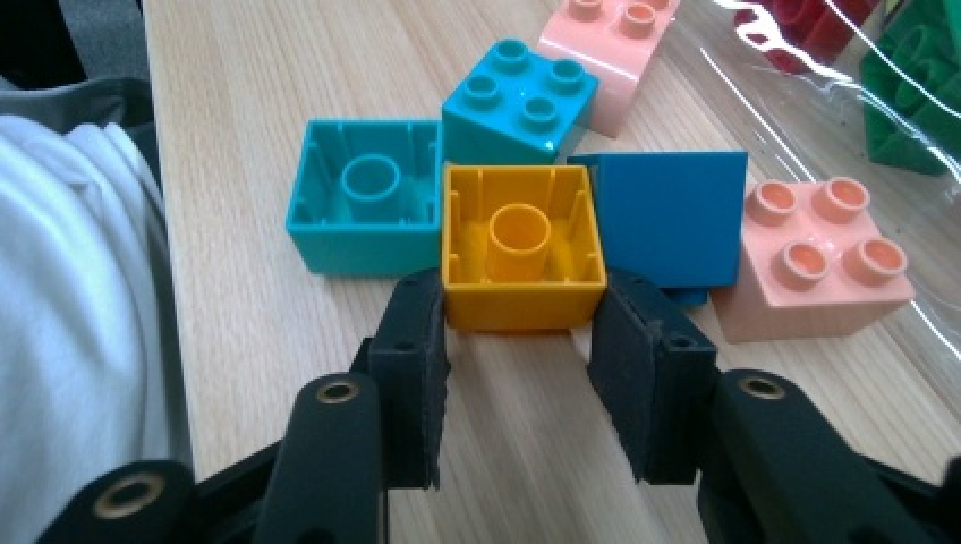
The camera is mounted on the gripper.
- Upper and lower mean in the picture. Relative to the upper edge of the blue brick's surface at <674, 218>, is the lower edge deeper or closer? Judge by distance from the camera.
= Deeper.
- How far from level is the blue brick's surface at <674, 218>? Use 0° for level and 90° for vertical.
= 46 deg.
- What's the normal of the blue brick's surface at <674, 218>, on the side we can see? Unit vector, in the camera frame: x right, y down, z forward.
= (0.02, 0.28, -0.96)
